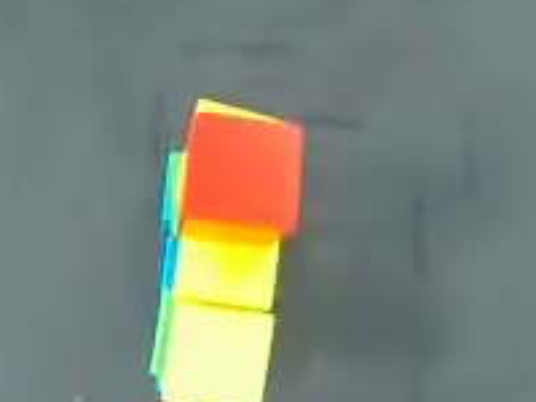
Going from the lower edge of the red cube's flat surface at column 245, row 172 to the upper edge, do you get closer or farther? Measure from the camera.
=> Farther
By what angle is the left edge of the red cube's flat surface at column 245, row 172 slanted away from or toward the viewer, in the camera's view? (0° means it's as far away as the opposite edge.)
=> 9 degrees toward the viewer
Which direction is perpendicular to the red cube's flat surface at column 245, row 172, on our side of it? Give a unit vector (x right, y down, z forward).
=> x=0.19, y=-0.22, z=-0.96
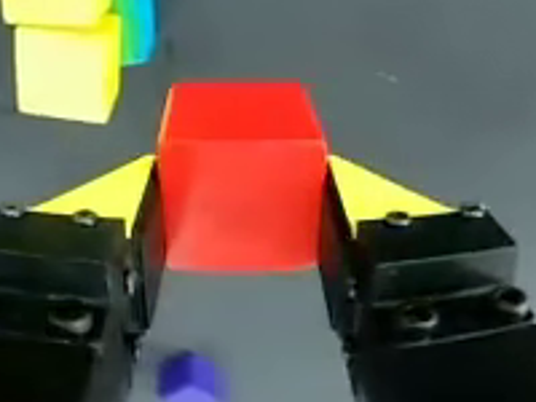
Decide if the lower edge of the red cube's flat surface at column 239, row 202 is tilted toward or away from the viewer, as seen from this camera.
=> Away from the viewer
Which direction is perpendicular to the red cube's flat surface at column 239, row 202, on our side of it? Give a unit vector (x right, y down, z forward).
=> x=0.04, y=0.54, z=-0.84
